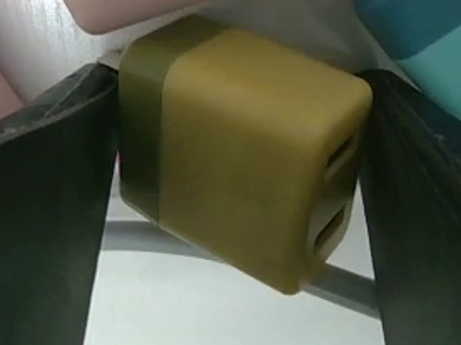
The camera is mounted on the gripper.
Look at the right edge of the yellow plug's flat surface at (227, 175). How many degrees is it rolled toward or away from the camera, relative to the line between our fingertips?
Toward by 29 degrees
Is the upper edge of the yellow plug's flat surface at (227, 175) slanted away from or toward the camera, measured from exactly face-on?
Toward
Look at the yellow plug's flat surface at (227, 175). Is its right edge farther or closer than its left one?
Closer
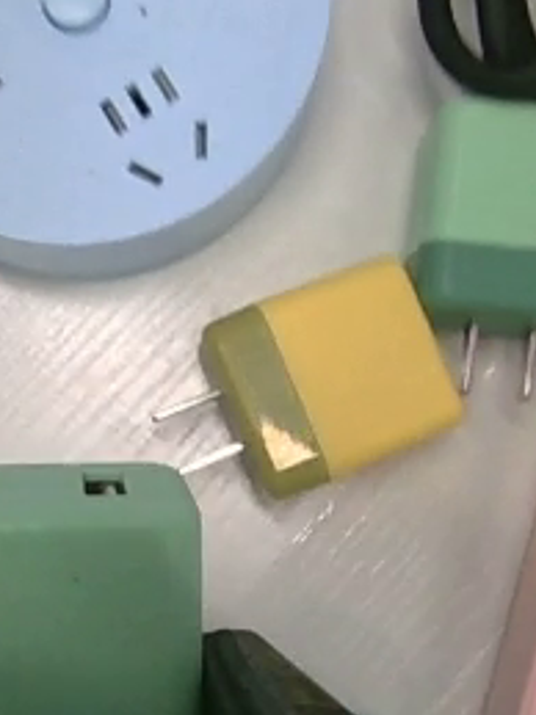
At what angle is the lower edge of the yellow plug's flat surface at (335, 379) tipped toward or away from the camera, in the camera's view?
Toward by 9 degrees
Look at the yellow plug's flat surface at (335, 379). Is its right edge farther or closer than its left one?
Farther
